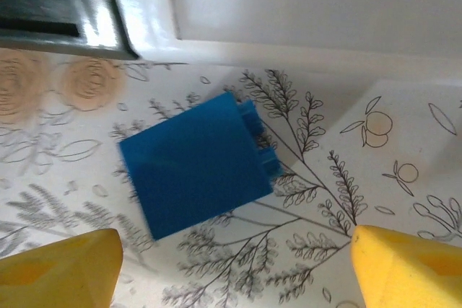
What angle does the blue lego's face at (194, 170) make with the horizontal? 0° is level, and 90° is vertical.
1°

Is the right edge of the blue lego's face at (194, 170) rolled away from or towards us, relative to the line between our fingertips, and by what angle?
towards by 9°

